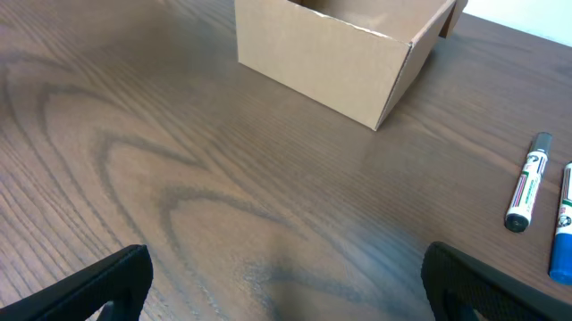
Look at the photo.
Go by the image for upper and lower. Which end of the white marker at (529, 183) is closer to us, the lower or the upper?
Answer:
Lower.
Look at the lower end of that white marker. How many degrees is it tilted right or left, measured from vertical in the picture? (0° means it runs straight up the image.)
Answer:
17° left.
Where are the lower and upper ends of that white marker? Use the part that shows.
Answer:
(514, 231) and (544, 132)
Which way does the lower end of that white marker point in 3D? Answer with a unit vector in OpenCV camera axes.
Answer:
[-0.63, 0.58, -0.52]
